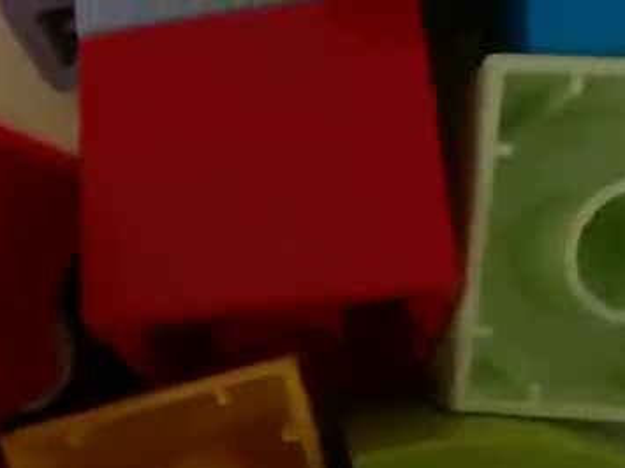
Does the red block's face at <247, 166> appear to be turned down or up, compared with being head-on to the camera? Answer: Up
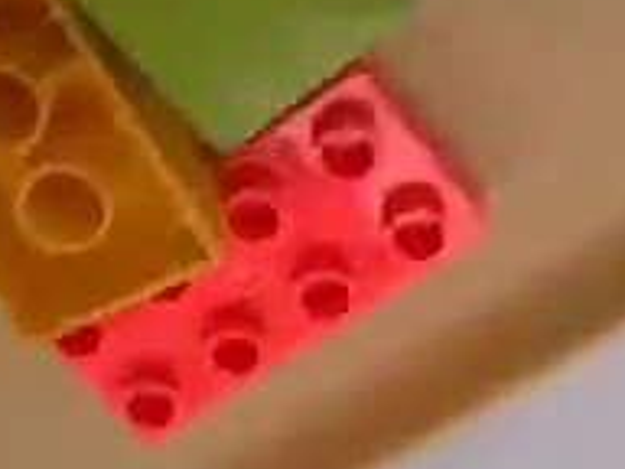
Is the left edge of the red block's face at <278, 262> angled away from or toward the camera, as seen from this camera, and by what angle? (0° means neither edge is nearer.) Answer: 1 degree away from the camera
